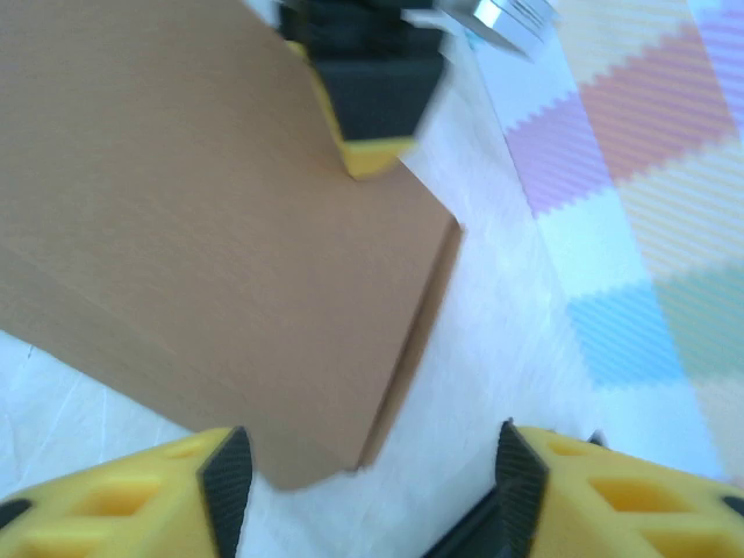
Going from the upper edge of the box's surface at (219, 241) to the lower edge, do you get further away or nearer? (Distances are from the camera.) Nearer.
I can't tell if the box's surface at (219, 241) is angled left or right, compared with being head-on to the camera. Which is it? Right.
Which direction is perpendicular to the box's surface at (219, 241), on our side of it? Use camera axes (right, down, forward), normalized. x=0.62, y=-0.25, z=-0.75
